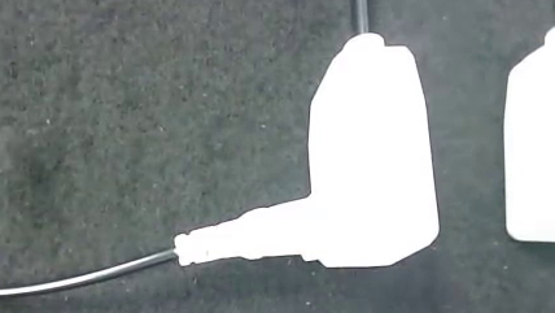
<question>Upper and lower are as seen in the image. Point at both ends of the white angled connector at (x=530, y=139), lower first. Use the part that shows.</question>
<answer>(x=526, y=241) and (x=532, y=32)</answer>
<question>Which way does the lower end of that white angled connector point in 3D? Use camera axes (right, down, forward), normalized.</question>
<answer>(-0.05, 0.95, -0.30)</answer>
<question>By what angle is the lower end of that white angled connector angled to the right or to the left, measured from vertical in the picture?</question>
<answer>left by 2°</answer>
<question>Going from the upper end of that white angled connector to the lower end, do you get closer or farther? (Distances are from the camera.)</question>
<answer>closer</answer>
